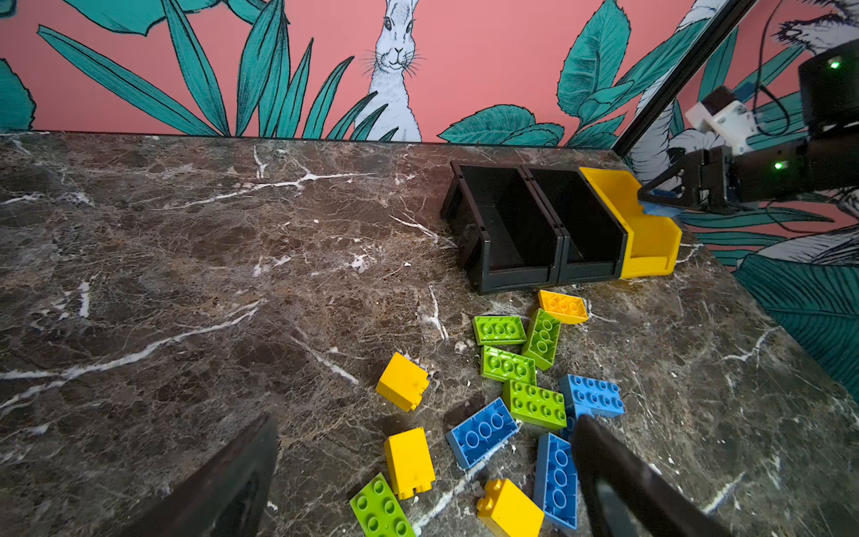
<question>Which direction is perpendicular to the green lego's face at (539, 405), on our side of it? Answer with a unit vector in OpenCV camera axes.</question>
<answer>[0.27, -0.59, -0.76]</answer>
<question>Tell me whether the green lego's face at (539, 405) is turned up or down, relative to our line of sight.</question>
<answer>Up.</answer>
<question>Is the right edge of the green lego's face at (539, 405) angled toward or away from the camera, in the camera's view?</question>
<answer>Away.</answer>
